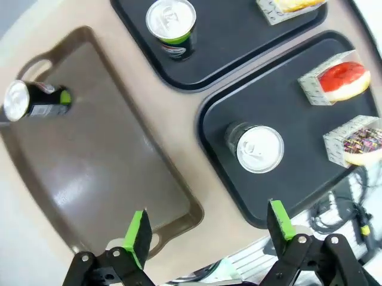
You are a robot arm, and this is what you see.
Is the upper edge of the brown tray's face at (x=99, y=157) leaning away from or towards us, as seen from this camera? towards
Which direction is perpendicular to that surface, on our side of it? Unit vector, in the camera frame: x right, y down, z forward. (-0.01, 0.17, -0.99)
